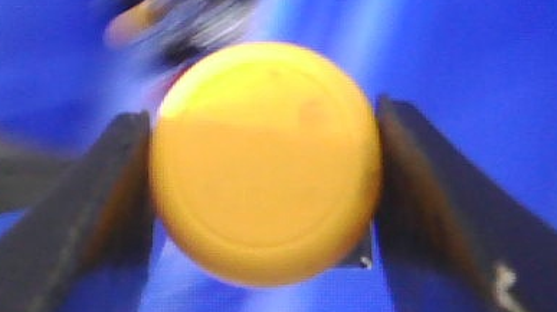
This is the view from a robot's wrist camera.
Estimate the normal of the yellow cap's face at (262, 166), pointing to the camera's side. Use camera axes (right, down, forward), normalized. x=-0.01, y=-0.20, z=-0.98
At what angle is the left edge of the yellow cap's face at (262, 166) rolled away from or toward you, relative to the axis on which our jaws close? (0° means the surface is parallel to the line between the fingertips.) Away by 2 degrees.
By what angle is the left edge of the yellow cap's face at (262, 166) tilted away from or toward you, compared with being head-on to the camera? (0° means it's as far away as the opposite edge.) Away by 2 degrees.
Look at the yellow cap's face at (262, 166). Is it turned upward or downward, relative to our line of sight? Up.
